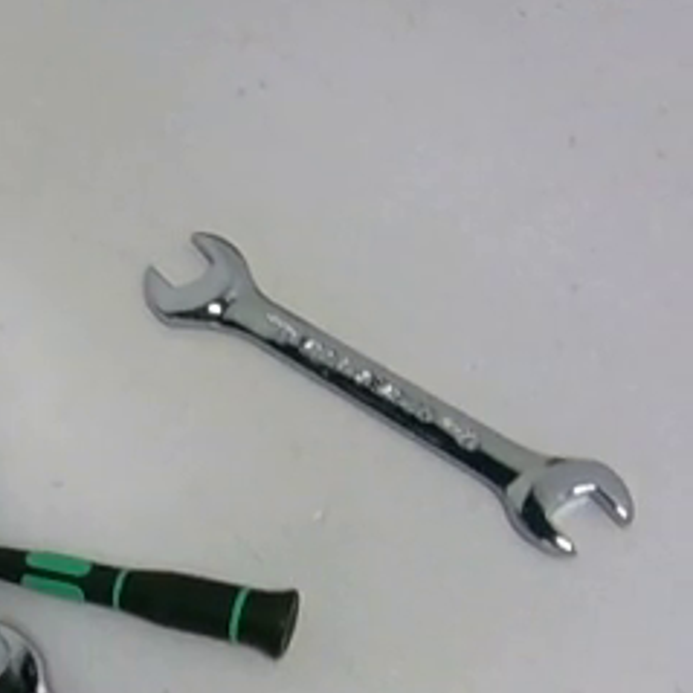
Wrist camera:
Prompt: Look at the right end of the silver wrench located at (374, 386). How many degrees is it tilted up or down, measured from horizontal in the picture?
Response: down by 32 deg

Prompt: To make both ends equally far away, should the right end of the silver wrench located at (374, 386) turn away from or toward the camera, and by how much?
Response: turn it away from the camera by 17 deg

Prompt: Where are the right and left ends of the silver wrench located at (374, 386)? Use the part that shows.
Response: (616, 535) and (157, 253)

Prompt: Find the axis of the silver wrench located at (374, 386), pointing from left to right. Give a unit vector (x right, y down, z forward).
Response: (0.79, 0.53, -0.31)

